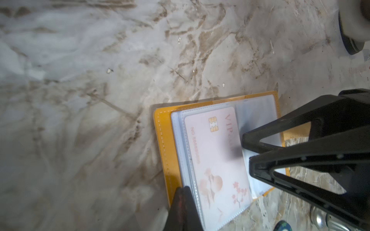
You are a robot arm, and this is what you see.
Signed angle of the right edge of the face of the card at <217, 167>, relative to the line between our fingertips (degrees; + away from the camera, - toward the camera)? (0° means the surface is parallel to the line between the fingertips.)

25

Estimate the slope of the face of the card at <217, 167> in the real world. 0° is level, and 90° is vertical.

0°

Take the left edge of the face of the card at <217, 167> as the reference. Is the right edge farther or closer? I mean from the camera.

Farther

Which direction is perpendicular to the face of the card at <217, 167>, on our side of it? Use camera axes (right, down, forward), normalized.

x=0.44, y=-0.11, z=-0.89

